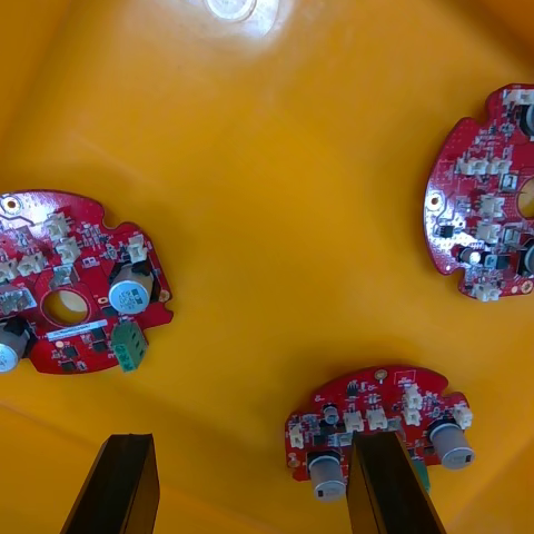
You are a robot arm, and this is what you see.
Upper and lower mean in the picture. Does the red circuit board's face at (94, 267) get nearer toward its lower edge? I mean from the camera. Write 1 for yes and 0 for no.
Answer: 0
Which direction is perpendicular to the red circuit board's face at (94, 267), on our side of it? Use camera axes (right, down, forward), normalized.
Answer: [0.11, 0.50, -0.86]
